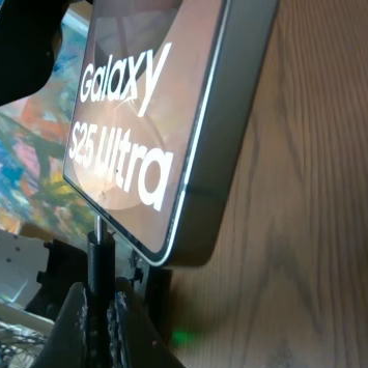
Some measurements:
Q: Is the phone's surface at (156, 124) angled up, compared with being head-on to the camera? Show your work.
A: Normal (right, down, forward): [-0.82, -0.15, -0.55]
Result: yes
